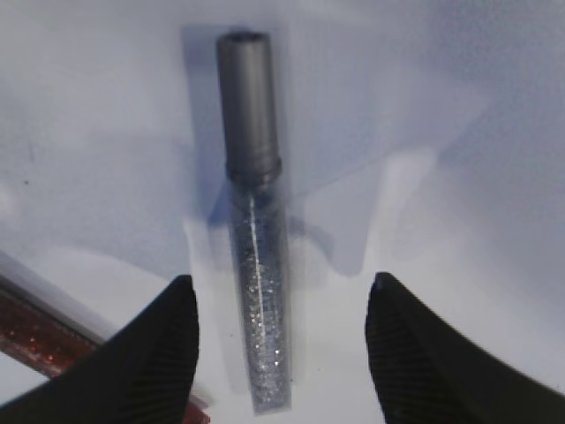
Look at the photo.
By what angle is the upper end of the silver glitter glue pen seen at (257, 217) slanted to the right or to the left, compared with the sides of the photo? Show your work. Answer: Ends: upper (243, 32); lower (272, 411)
Result: 4° to the left
